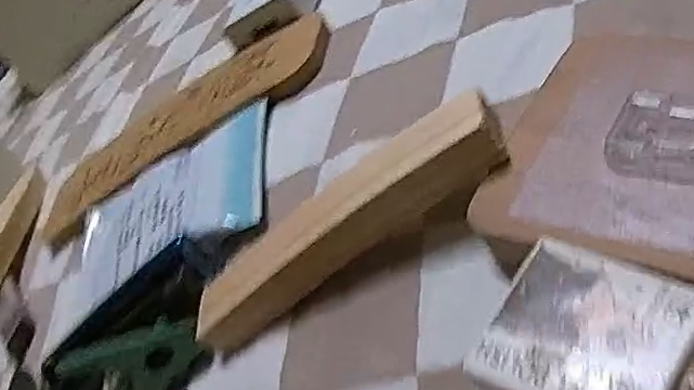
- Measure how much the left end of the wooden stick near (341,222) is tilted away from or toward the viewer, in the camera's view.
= away from the viewer by 27 degrees
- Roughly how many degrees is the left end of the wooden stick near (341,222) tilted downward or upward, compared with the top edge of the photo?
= downward by 37 degrees
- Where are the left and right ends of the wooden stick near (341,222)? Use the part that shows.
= (199,341) and (496,118)
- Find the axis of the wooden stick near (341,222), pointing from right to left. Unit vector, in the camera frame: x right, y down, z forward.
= (-0.76, 0.51, 0.40)
